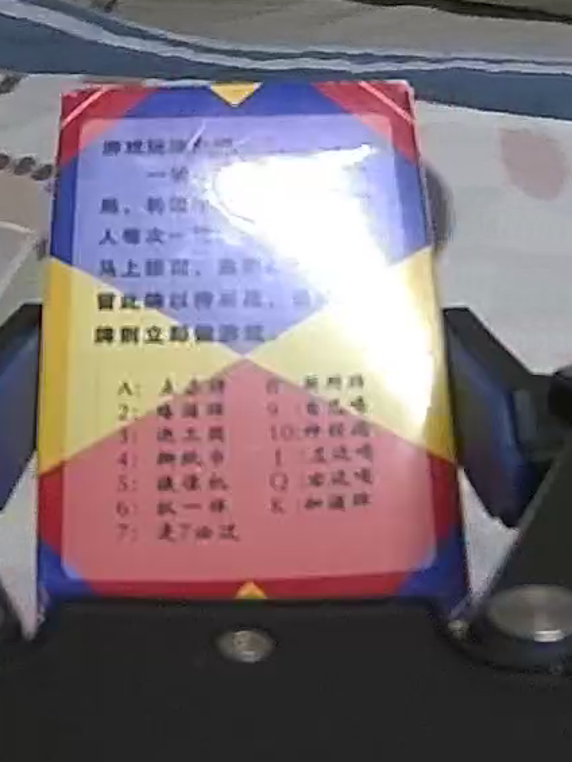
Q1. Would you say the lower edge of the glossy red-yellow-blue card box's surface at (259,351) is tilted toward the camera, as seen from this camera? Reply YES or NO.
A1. YES

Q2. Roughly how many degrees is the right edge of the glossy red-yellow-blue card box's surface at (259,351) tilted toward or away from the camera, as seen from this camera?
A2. 4° toward

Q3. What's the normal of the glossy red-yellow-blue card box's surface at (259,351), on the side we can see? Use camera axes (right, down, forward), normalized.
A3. [-0.04, -0.32, -0.95]

